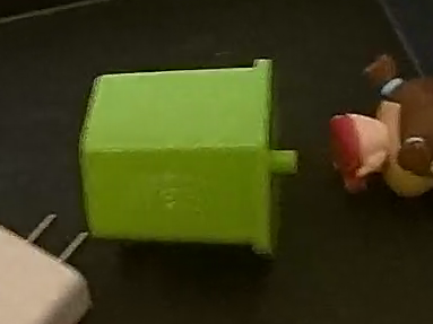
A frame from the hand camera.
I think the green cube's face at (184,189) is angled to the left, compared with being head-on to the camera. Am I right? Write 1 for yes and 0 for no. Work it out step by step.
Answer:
Normal (right, down, forward): x=-0.16, y=0.37, z=-0.91
Result: 1
